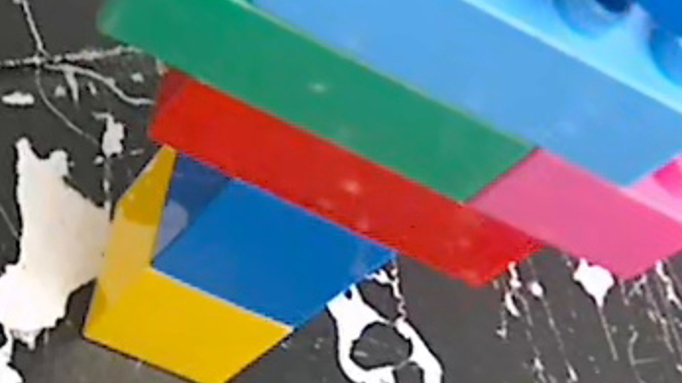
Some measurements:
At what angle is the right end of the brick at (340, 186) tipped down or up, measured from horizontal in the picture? 25° down
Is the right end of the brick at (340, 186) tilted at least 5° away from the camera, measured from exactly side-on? Yes
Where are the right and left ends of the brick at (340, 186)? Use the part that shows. (527, 273) and (157, 100)
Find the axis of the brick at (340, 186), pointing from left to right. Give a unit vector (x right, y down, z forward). (0.87, 0.38, 0.32)
